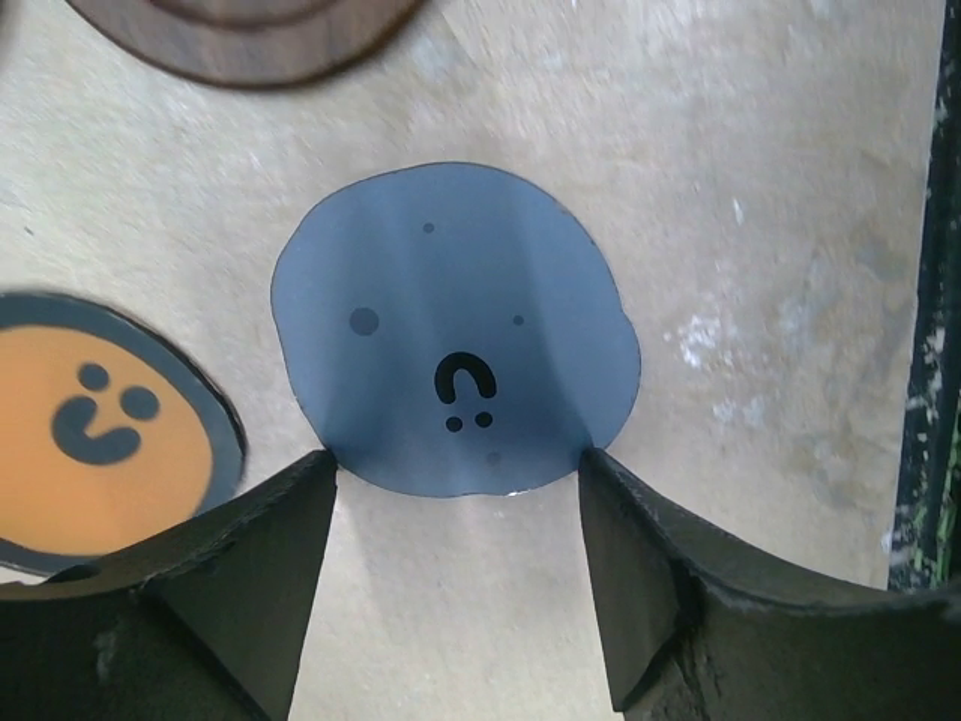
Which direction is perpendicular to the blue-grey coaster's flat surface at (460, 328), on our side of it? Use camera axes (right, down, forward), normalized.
(-0.01, 0.35, -0.94)
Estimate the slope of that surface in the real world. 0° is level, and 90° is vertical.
0°.
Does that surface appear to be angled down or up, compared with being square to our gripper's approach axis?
Up.
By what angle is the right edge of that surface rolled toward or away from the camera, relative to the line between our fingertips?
1° toward the camera.
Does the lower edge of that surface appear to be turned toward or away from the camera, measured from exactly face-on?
Away from the camera.
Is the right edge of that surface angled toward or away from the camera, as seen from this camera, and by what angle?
3° toward the camera.
